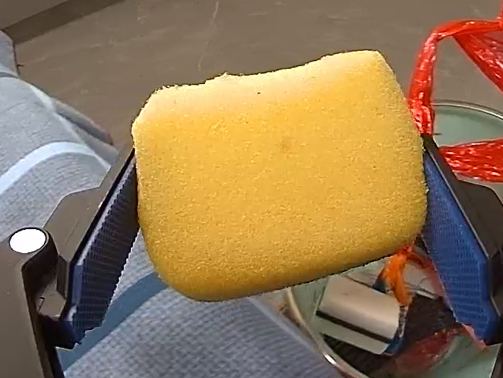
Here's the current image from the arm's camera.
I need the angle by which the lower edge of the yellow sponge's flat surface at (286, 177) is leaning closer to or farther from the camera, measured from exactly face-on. closer by 16°
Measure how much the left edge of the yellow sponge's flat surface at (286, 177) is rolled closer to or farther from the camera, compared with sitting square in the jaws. 0°
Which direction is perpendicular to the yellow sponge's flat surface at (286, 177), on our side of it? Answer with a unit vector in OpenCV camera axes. (-0.03, -0.26, -0.97)
